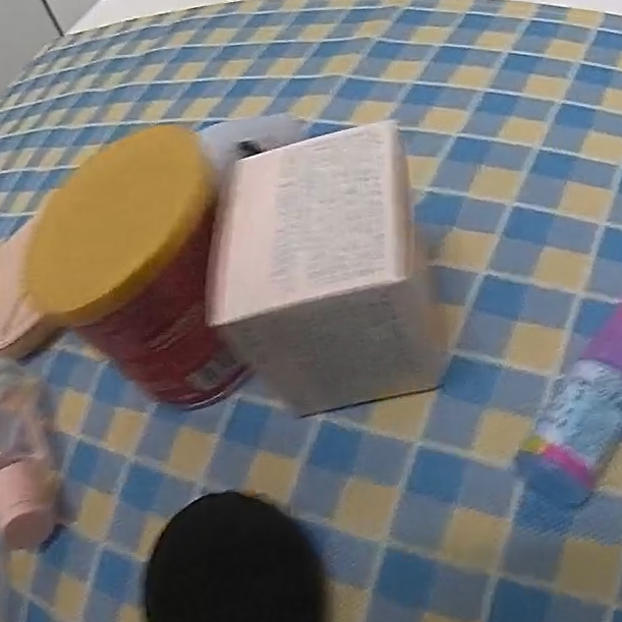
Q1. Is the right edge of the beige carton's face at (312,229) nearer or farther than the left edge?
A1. nearer

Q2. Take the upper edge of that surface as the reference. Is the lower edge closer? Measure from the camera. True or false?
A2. true

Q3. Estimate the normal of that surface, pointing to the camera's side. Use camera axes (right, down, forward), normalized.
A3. (-0.31, -0.49, -0.82)

